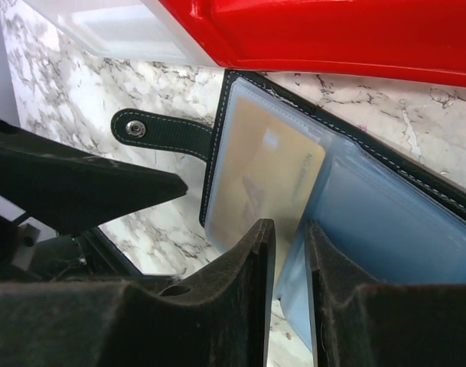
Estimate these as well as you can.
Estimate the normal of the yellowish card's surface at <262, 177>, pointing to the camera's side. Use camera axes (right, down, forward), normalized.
(-0.77, 0.20, -0.60)
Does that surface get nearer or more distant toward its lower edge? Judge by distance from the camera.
More distant
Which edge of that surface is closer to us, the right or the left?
Right
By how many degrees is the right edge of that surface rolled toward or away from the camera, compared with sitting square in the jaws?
Toward by 39°
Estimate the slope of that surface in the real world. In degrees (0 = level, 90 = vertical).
1°
